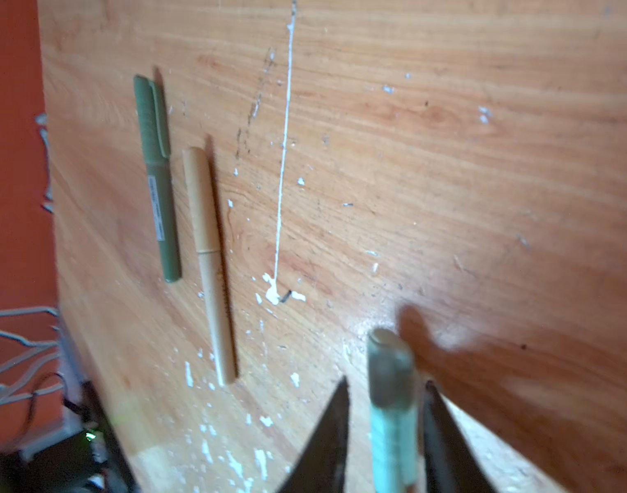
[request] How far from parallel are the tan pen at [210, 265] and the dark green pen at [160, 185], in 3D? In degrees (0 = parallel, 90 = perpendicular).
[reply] 3 deg.
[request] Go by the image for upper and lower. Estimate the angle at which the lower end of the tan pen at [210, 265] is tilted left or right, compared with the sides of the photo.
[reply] 8 deg right.
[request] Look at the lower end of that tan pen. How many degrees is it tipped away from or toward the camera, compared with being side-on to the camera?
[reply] 7 deg away.
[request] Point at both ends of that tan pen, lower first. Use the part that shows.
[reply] [227, 384] and [194, 147]
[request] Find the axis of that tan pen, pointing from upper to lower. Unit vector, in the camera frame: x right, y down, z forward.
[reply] [0.11, 0.99, 0.09]
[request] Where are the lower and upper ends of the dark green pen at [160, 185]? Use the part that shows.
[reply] [172, 282] and [146, 76]
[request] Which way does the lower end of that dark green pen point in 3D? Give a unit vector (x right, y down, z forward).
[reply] [0.08, 0.99, 0.12]
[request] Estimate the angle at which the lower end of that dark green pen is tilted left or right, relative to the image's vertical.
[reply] 7 deg right.
